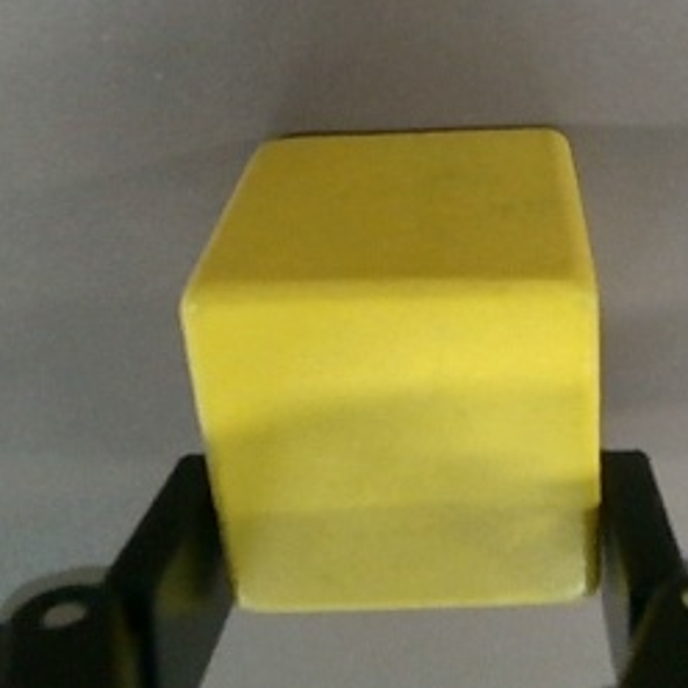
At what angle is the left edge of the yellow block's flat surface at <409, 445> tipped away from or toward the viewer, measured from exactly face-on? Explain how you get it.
Normal (right, down, forward): (-0.15, 0.51, -0.85)
Result: 6 degrees away.
